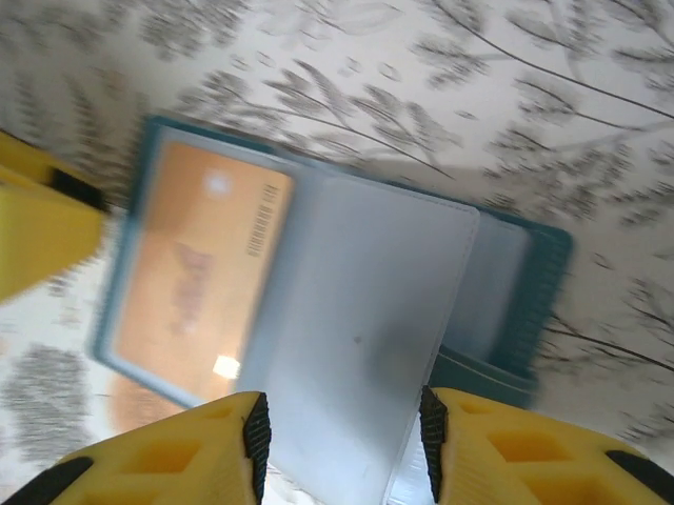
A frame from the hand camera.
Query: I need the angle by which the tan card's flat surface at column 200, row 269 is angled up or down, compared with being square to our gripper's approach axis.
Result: 25 degrees up
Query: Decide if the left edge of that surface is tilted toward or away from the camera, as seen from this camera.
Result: Away from the camera
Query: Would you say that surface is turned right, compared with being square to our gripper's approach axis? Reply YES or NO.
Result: NO
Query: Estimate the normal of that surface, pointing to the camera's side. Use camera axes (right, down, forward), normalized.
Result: x=-0.33, y=0.01, z=-0.95
